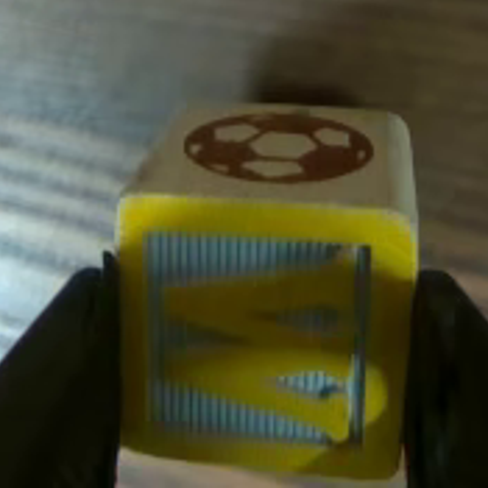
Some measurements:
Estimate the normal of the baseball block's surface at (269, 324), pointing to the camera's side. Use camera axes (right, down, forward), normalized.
[-0.13, 0.36, -0.93]
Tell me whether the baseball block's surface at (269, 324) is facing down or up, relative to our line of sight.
Down
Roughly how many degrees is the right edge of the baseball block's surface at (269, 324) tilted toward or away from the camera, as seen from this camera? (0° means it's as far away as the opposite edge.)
7° toward the camera
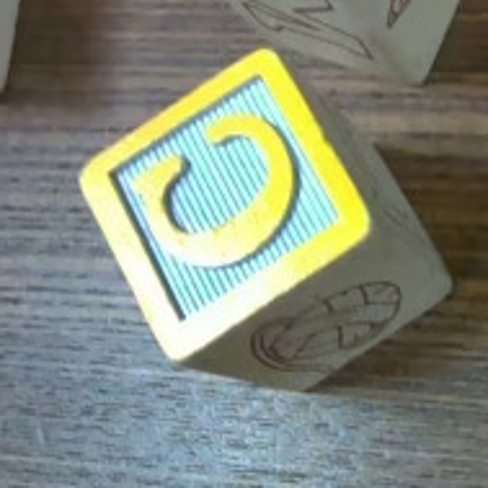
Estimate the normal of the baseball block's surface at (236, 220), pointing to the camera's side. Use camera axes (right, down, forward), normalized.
[-0.53, -0.27, -0.80]
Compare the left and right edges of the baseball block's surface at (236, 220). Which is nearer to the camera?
The right edge
